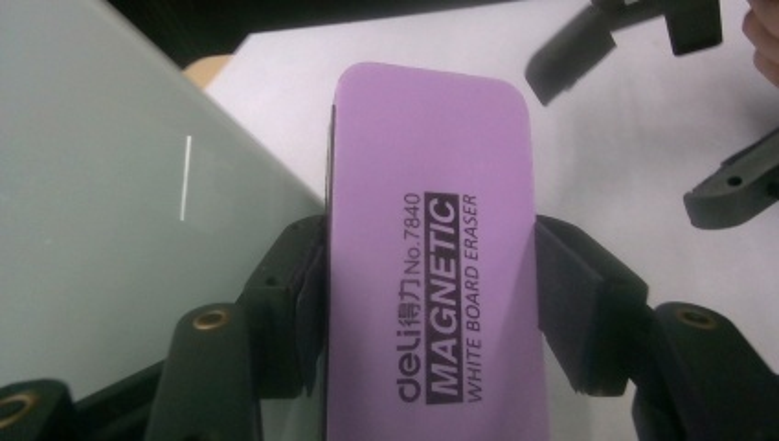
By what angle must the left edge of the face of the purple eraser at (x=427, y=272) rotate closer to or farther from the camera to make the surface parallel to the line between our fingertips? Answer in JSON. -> {"turn": "farther", "degrees": 11}
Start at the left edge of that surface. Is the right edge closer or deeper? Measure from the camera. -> deeper
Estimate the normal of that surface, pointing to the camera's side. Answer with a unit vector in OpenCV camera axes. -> (0.20, -0.16, -0.97)
